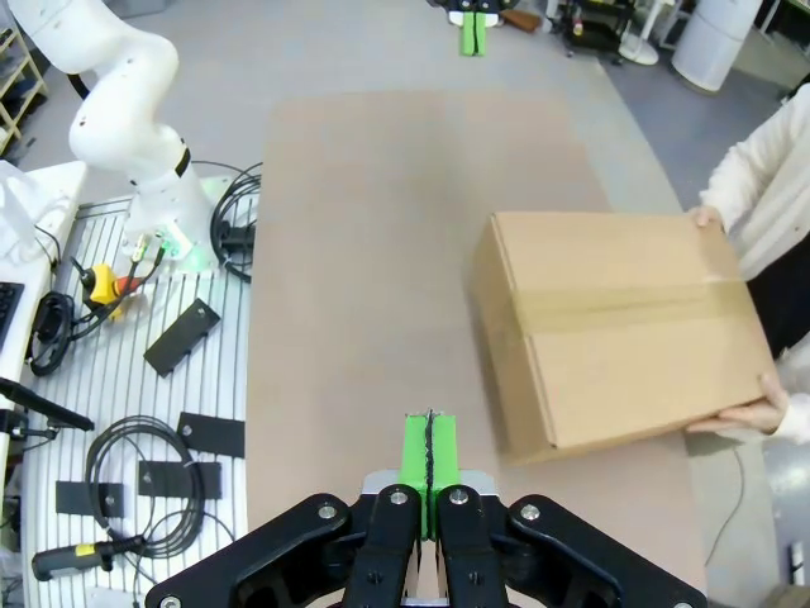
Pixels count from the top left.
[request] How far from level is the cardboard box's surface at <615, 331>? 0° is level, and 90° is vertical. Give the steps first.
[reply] Normal (right, down, forward): x=0.09, y=-0.45, z=-0.89
Up: x=0.03, y=-0.46, z=-0.89
Result: 3 degrees.
